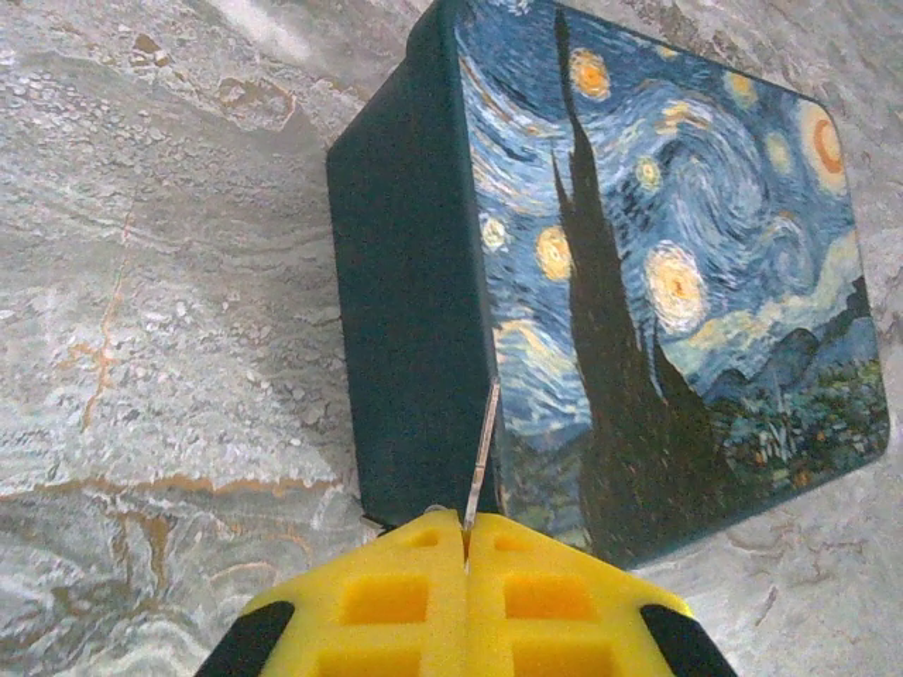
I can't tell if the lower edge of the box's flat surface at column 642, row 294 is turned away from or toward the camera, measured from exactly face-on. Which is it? toward
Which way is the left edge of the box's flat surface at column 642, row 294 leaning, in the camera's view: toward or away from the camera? toward
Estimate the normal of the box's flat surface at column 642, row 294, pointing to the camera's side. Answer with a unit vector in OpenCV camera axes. [0.53, -0.13, -0.84]
